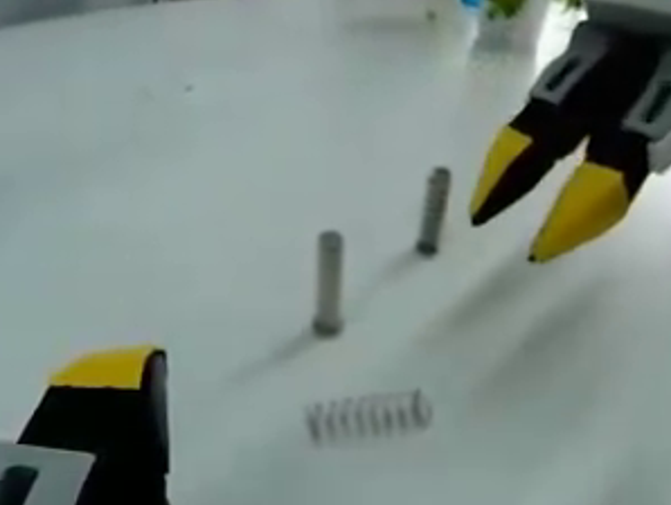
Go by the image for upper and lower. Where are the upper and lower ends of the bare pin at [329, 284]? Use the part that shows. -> [332, 230] and [327, 337]
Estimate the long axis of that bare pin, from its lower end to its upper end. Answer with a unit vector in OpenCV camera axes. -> (0.06, -0.78, -0.62)
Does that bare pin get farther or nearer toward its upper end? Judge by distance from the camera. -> nearer
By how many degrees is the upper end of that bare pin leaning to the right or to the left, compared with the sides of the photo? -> right by 3°
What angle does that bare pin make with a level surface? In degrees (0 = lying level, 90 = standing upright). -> 89°
